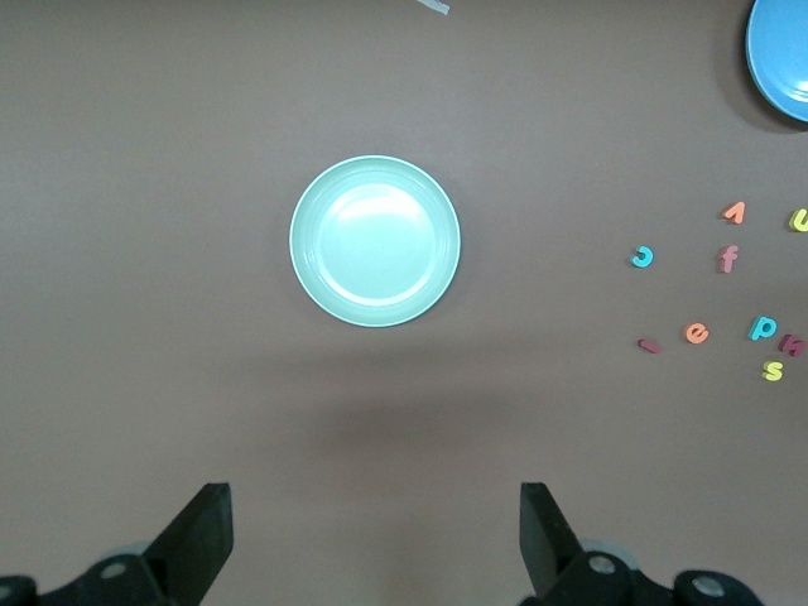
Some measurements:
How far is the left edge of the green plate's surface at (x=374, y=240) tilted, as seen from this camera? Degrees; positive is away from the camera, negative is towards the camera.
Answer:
3
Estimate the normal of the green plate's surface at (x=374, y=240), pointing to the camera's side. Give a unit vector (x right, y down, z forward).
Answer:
(0.01, 0.12, -0.99)
